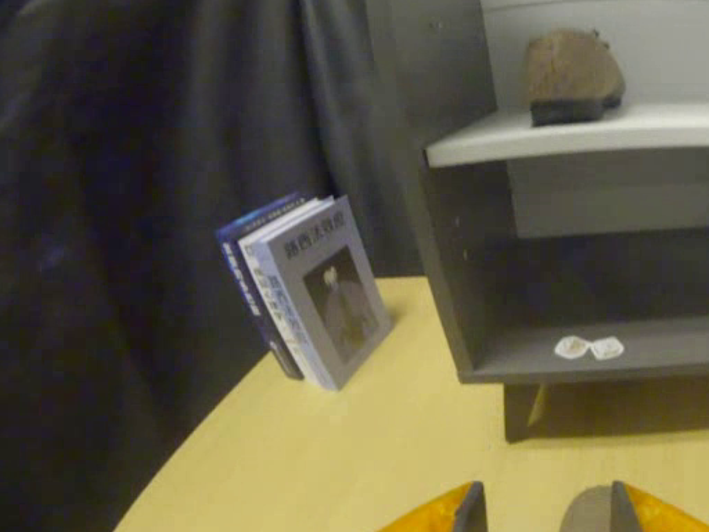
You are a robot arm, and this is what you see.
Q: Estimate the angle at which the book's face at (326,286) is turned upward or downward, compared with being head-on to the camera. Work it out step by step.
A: Normal (right, down, forward): (0.76, -0.02, -0.65)
Result: 0 degrees
